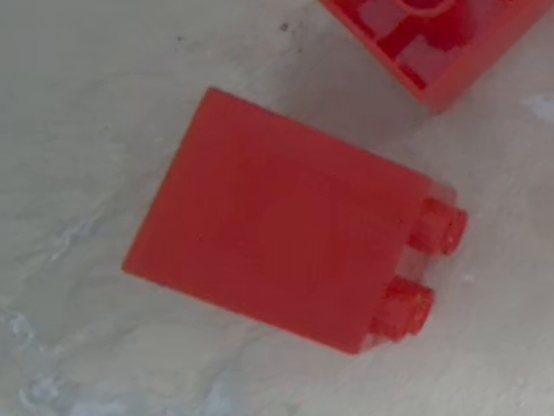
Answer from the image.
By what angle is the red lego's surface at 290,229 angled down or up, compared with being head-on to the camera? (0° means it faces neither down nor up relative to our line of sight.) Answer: Up by 2°
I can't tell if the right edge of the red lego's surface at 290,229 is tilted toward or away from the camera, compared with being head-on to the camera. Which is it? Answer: Toward the camera
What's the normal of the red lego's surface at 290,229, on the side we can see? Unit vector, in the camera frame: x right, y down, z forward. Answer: (-0.27, -0.05, -0.96)
